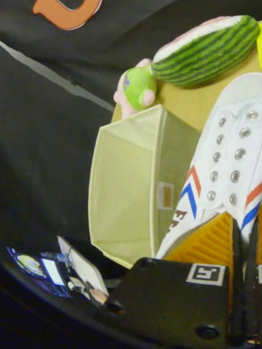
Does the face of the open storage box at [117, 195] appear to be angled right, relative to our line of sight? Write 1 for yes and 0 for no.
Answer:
1
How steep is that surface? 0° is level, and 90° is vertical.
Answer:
82°
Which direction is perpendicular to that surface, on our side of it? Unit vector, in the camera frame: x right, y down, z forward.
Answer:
[0.47, -0.05, -0.88]
